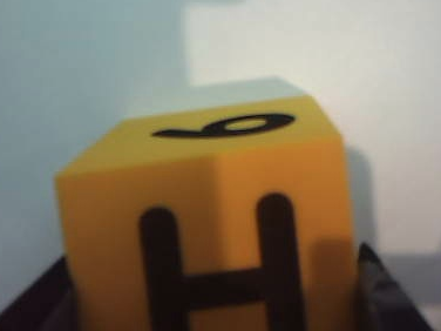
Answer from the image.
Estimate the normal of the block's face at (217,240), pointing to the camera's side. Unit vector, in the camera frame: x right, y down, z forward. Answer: (-0.06, 0.27, -0.96)
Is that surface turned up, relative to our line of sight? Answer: no
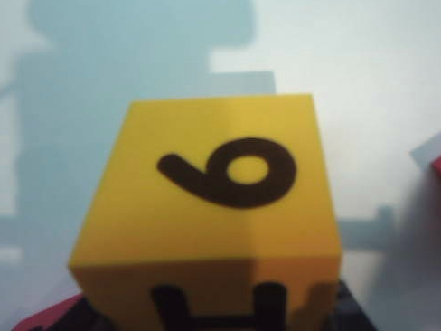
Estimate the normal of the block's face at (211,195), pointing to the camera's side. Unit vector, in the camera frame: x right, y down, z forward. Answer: (-0.13, -0.66, -0.74)
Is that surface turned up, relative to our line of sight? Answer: yes
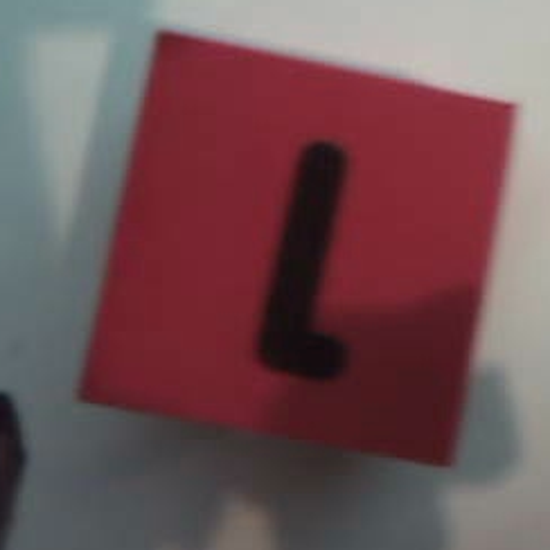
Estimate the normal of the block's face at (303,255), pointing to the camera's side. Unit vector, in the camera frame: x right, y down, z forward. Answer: (-0.03, 0.18, -0.98)
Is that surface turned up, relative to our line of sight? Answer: no
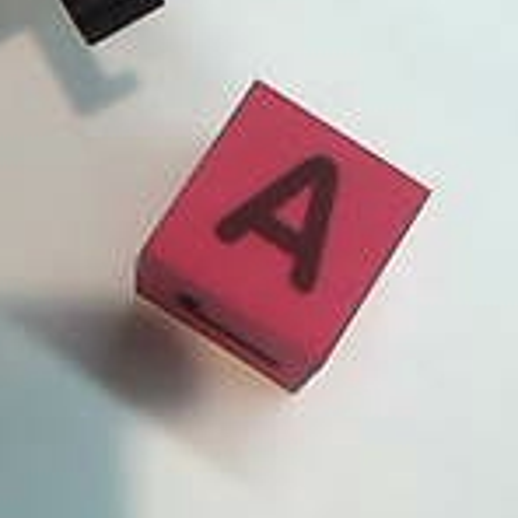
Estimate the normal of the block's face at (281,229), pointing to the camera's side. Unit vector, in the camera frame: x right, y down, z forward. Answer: (0.12, -0.21, -0.97)
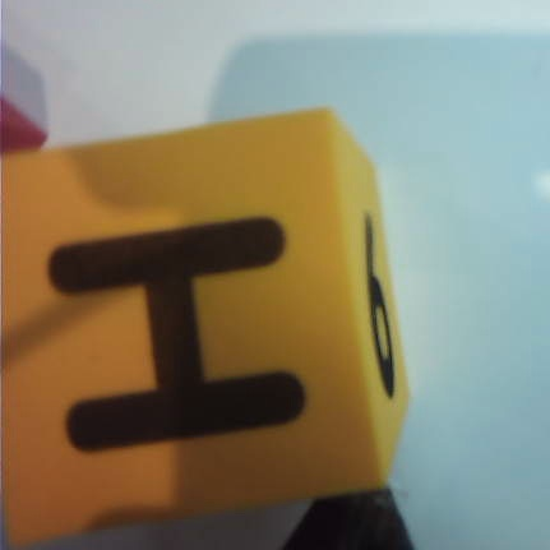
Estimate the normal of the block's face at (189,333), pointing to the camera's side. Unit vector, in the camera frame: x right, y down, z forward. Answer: (-0.26, 0.01, -0.97)
